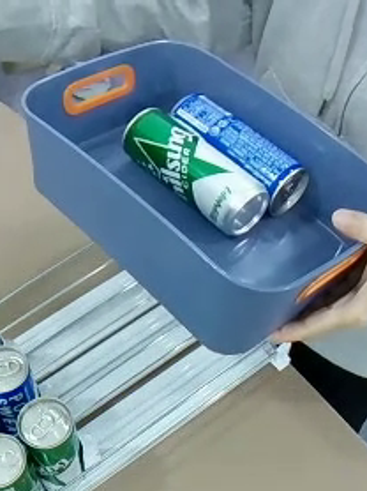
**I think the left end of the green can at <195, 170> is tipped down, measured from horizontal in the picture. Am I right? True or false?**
False

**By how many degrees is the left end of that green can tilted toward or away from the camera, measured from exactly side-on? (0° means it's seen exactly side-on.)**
29 degrees away

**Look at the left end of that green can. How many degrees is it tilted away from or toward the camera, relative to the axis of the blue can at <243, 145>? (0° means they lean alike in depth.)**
1 degree away

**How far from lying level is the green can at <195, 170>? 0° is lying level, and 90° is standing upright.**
1 degree

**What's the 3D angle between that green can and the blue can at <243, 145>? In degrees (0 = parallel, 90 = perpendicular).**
1 degree

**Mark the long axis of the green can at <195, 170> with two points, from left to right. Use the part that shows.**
<130, 122> and <258, 220>

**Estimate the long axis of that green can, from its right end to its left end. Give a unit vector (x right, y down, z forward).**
x=-0.68, y=-0.60, z=0.43

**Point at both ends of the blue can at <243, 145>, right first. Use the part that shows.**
<304, 192> and <180, 100>

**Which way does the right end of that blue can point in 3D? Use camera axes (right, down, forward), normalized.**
x=0.68, y=0.61, z=-0.41

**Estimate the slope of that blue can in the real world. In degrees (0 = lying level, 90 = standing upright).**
2 degrees

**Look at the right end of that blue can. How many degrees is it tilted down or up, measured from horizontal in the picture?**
37 degrees down

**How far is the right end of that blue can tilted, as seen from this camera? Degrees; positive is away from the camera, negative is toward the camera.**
-26

